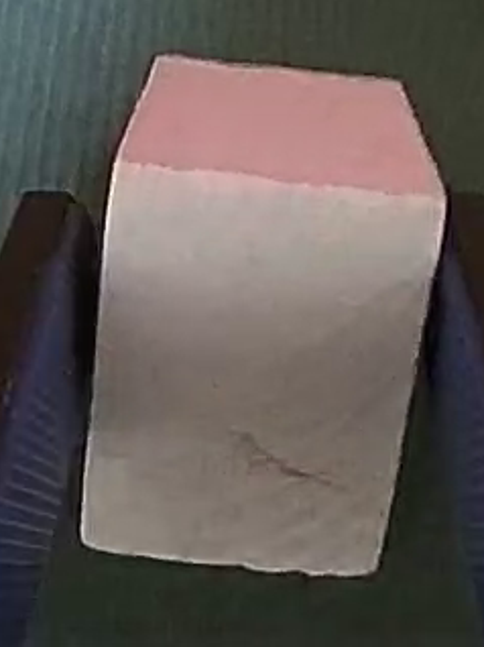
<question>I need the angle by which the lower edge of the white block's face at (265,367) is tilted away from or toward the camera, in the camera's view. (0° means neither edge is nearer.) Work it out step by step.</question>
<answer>Normal (right, down, forward): x=-0.09, y=0.42, z=-0.90
Result: Away by 27 deg.</answer>
